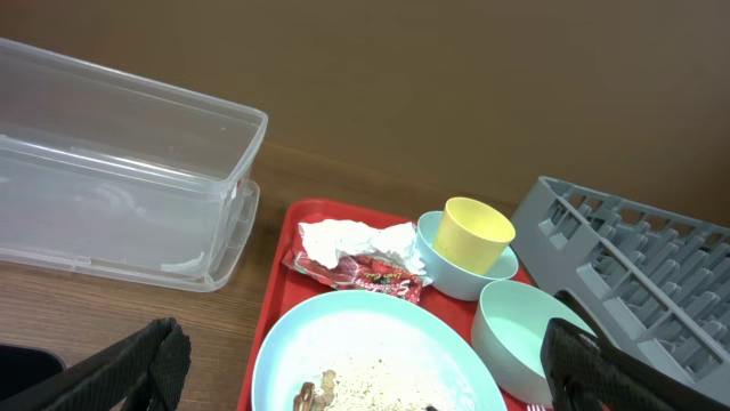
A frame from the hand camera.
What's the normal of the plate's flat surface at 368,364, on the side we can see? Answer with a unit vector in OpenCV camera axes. [0.27, -0.83, -0.48]
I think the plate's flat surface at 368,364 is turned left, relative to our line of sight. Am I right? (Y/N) N
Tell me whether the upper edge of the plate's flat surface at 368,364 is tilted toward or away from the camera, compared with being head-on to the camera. Away
